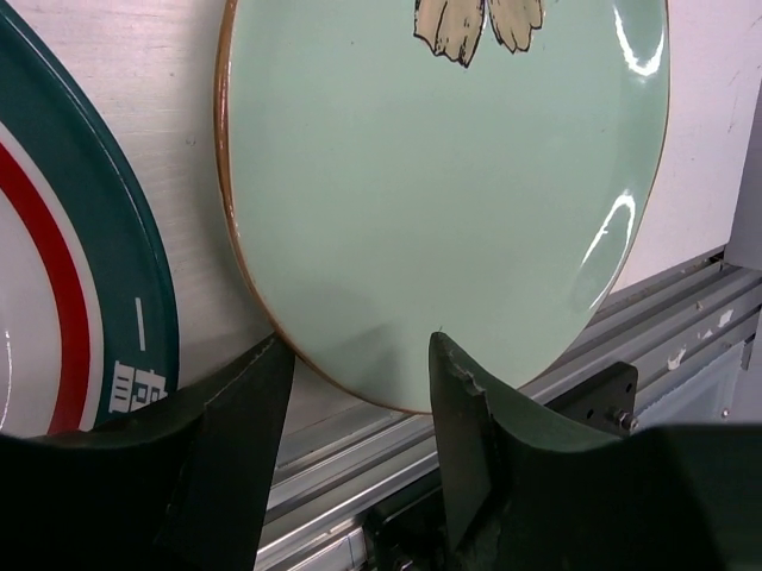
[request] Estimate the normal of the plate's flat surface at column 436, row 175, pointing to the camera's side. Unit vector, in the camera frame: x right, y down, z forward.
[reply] x=0.56, y=0.21, z=-0.80
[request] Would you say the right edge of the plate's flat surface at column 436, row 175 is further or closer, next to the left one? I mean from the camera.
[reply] further
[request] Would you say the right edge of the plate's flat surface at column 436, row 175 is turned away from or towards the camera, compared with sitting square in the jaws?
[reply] away
